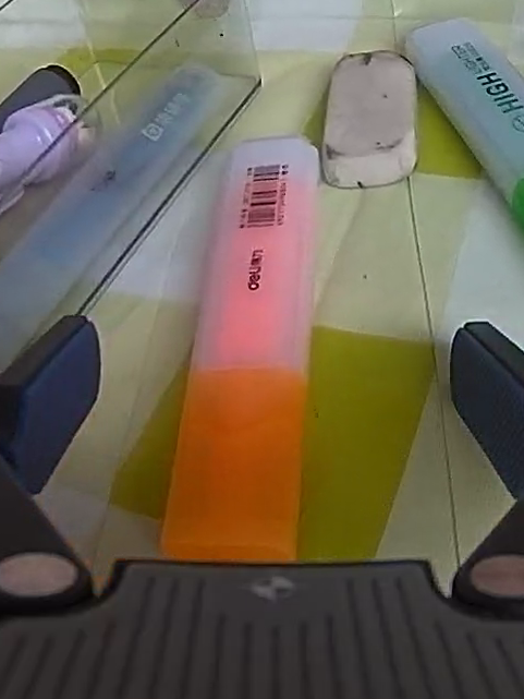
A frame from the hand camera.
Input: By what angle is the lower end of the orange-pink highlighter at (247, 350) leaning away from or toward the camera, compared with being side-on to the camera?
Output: 38 degrees toward
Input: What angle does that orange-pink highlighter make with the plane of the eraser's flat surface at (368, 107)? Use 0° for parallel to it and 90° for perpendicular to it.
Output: 1 degree
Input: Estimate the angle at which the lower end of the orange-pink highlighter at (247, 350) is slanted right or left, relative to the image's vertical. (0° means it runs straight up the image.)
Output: 7 degrees left
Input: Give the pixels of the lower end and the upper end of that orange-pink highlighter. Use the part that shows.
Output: (222, 564) and (273, 134)
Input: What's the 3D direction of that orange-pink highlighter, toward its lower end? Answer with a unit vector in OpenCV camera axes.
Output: (-0.08, 0.81, -0.58)
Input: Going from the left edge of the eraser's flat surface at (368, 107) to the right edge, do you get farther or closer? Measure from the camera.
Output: Closer
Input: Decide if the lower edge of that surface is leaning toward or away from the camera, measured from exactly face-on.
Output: Toward
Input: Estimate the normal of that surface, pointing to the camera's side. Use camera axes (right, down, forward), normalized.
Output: (-0.25, -0.59, -0.76)
